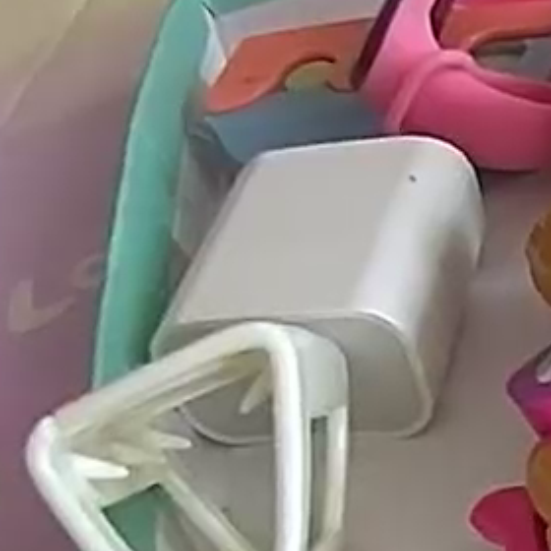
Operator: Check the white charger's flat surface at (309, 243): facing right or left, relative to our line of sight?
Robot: left
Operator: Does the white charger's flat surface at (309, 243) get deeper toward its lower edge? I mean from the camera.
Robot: no
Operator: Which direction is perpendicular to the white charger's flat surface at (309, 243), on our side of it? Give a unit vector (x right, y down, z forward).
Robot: x=-0.30, y=-0.73, z=-0.61
